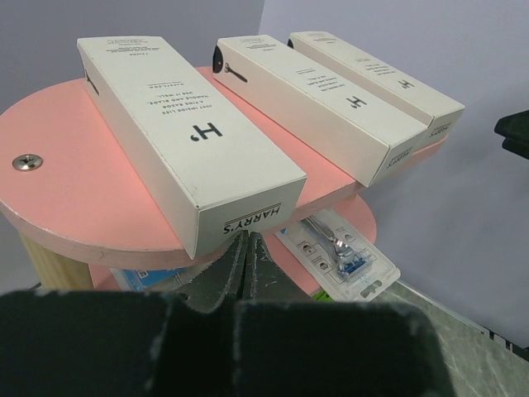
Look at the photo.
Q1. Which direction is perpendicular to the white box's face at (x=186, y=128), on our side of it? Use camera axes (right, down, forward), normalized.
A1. [0.19, -0.71, -0.68]

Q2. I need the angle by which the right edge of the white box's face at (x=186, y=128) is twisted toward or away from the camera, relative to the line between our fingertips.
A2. away by 11°

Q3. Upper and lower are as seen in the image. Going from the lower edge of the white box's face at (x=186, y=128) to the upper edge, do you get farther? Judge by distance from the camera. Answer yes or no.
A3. yes

